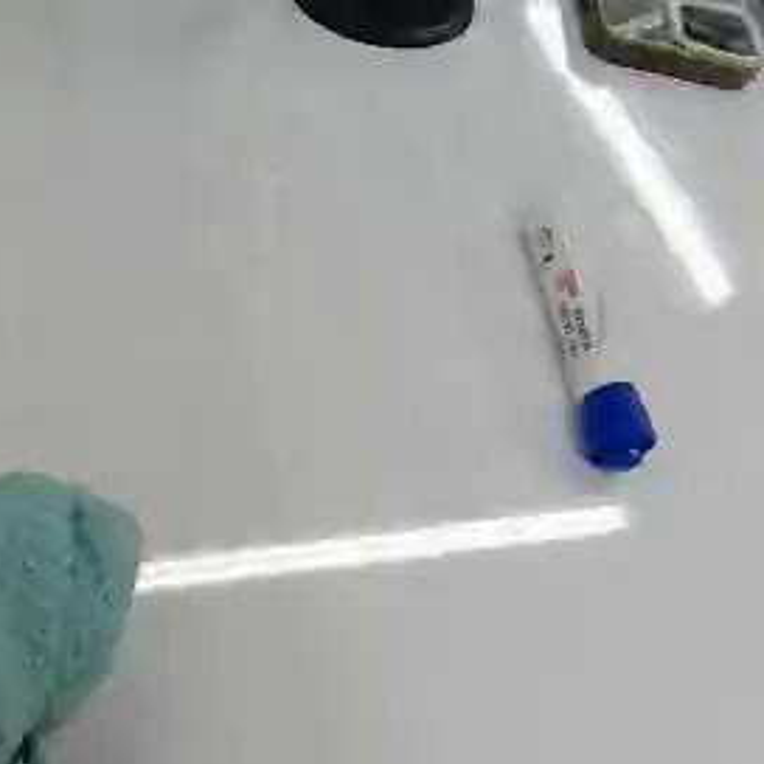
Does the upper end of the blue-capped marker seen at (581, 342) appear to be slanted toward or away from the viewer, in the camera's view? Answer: away from the viewer
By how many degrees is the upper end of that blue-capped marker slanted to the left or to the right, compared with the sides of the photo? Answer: to the left by 20°
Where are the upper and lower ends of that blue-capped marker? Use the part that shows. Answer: (532, 211) and (626, 471)
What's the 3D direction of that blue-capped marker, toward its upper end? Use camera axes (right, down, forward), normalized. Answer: (-0.22, -0.75, 0.62)
